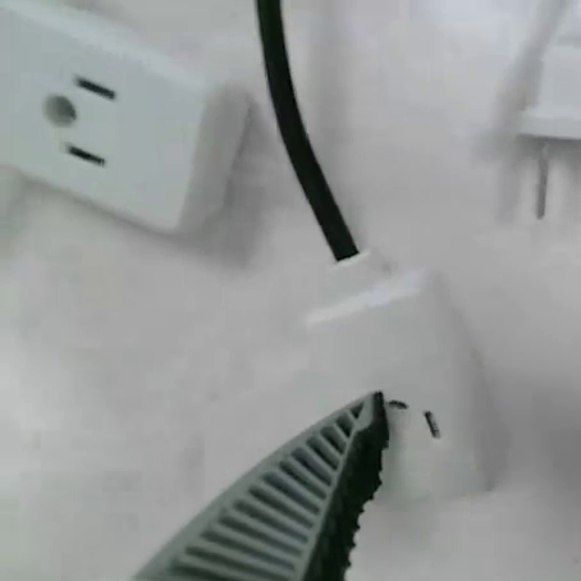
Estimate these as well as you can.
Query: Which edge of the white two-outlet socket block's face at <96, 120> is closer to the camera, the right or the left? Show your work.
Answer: Normal (right, down, forward): x=-0.21, y=0.37, z=-0.91
Result: right
